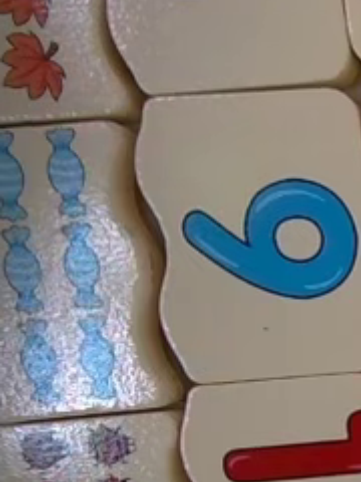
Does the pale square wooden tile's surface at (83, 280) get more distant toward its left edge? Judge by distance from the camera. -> yes
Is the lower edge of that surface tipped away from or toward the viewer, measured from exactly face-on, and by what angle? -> 0 degrees
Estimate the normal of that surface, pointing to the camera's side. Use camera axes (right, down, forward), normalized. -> [-0.47, -0.06, -0.88]
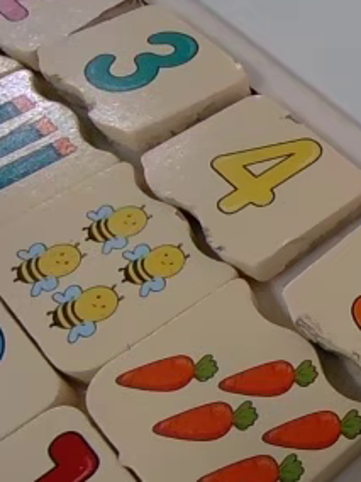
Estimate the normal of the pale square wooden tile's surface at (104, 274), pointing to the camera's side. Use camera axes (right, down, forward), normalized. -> [-0.33, -0.61, -0.73]
